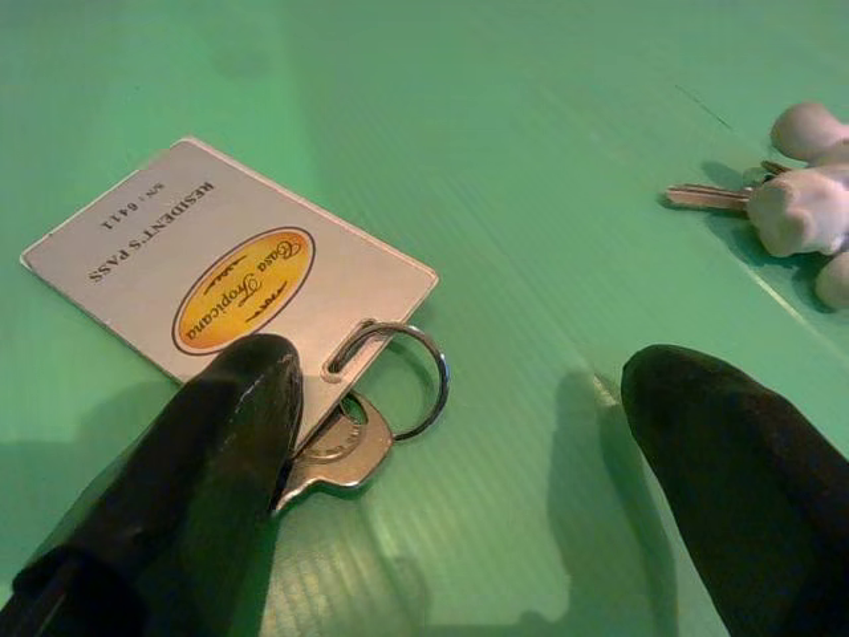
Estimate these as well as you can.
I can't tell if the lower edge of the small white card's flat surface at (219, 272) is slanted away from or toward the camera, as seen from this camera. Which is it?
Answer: Toward
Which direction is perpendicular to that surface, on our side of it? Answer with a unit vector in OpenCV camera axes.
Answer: [0.03, -0.54, -0.84]
